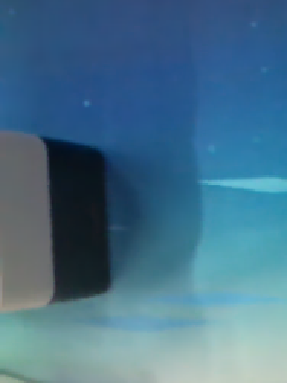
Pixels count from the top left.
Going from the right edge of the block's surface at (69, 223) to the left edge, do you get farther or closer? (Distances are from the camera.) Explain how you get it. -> Normal (right, down, forward): [0.86, -0.07, -0.50]
Result: closer
